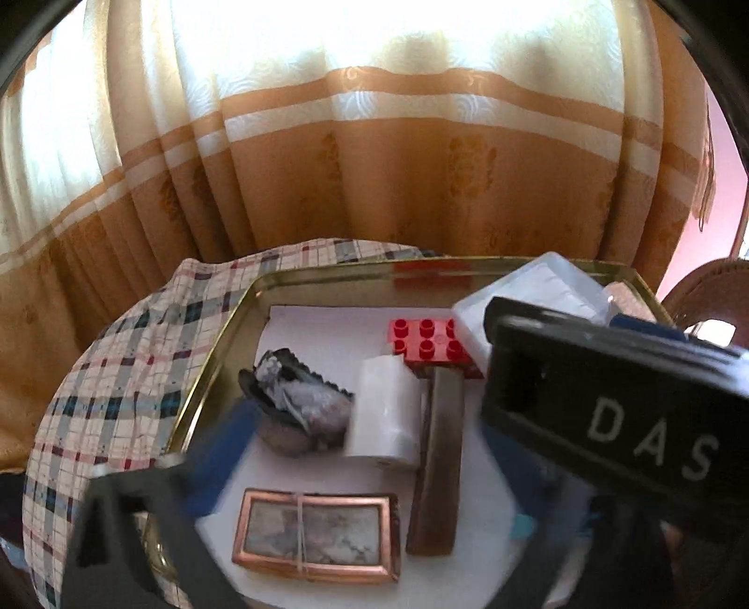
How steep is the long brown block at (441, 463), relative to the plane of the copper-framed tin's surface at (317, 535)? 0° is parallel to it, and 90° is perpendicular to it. 7 degrees
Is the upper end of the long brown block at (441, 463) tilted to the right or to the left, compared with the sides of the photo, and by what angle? 7 degrees to the right
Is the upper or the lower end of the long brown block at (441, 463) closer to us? the lower end
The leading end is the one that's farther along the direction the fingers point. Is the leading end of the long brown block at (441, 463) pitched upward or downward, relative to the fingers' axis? upward
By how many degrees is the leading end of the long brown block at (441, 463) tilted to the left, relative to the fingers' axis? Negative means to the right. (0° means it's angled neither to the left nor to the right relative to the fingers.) -15
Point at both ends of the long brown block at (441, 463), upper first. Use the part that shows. (449, 367) and (426, 556)
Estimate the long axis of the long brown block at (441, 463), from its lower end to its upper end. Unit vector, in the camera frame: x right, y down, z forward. (0.20, -0.66, 0.72)
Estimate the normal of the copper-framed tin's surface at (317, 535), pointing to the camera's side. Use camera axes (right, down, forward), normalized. (-0.12, -0.82, -0.56)
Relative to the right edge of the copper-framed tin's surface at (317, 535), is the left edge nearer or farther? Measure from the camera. farther
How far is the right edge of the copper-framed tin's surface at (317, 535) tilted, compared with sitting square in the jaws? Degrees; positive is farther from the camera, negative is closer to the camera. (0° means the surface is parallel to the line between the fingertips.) -8
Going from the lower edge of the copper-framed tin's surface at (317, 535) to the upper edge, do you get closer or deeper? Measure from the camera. deeper
